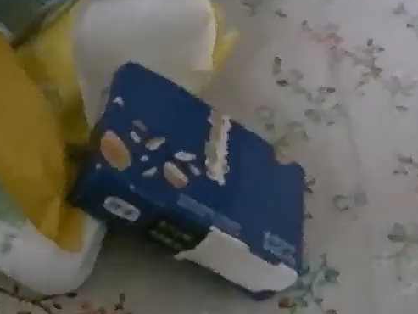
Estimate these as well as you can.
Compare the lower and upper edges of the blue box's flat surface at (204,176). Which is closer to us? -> the lower edge
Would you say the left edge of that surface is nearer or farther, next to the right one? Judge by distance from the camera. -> nearer
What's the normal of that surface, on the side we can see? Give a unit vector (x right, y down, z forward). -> (0.56, -0.54, -0.63)
